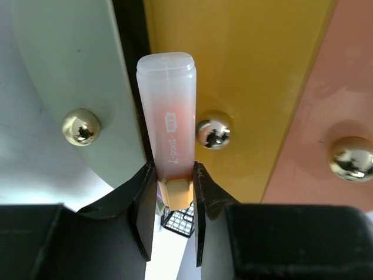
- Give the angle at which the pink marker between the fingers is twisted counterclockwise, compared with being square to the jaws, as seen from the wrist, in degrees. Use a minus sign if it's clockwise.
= 2
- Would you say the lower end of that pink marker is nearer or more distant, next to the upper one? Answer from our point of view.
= more distant
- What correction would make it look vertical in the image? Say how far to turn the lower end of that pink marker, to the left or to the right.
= turn it left by 6°
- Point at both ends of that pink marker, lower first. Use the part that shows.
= (180, 209) and (163, 53)
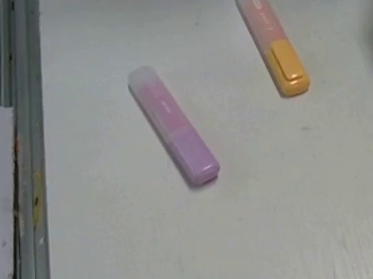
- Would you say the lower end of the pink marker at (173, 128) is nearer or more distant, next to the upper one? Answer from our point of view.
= nearer
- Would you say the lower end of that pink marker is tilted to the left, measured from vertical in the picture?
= no
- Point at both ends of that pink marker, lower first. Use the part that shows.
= (210, 181) and (135, 70)
